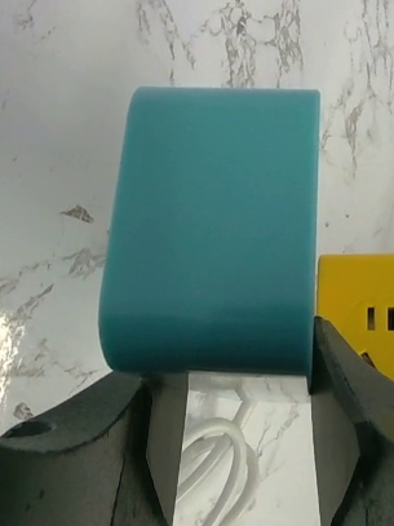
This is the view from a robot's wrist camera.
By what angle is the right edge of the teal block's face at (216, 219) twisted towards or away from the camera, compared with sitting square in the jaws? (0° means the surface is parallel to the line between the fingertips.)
towards by 1°
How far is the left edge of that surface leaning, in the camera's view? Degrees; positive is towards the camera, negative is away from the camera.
-5
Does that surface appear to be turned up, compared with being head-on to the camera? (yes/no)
yes
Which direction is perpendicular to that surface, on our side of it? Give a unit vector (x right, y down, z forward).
(-0.13, -0.30, -0.95)
